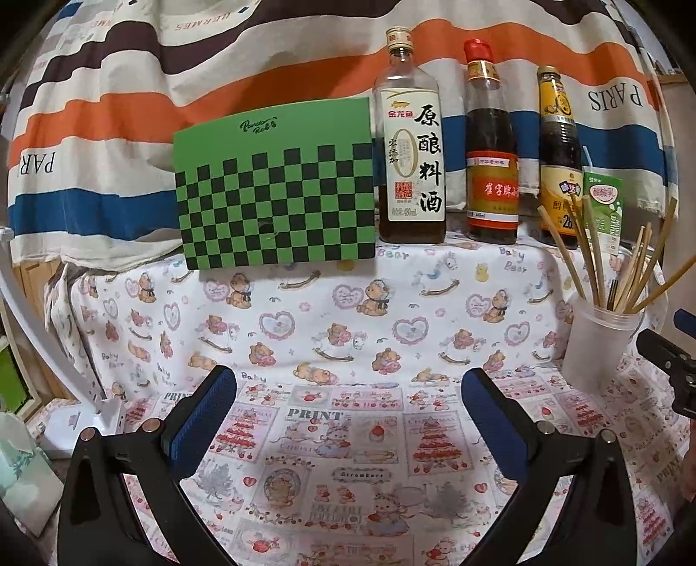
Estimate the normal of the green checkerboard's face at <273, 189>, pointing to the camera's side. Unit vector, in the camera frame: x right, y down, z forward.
[-0.01, 0.35, -0.94]
